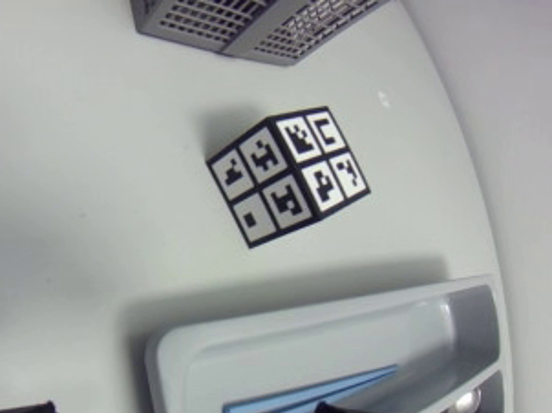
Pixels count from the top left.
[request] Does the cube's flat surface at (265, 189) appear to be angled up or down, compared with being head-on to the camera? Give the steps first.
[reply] Normal (right, down, forward): x=-0.61, y=0.29, z=-0.74
Result: down
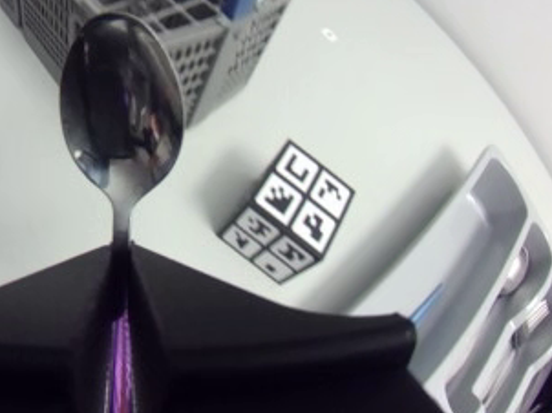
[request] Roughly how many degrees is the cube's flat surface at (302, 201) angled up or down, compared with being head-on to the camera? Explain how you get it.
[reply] Normal (right, down, forward): x=0.41, y=-0.39, z=-0.82
Result: up by 27°
